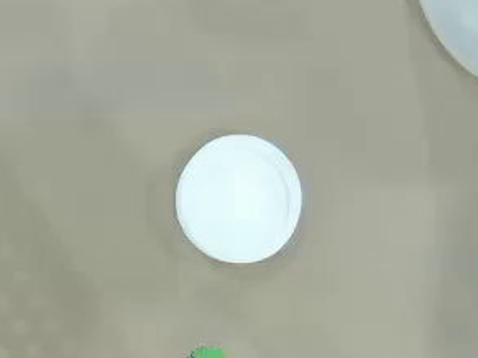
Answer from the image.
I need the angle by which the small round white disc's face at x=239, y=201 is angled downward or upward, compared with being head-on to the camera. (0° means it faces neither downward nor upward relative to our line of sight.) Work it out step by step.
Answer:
Normal (right, down, forward): (0.31, -0.22, -0.93)
Result: upward by 11 degrees
